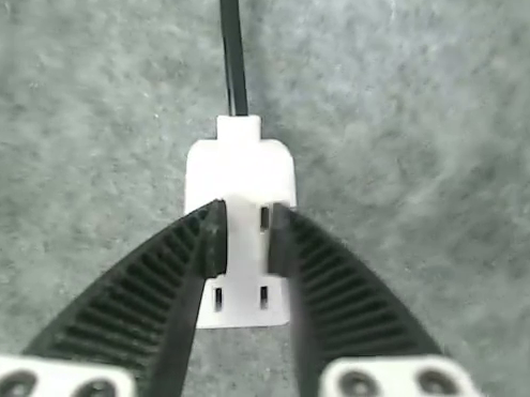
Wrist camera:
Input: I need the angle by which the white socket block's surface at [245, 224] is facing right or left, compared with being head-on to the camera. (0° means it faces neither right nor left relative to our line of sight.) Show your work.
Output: Normal (right, down, forward): [0.03, 0.14, -0.99]
Result: 0°.
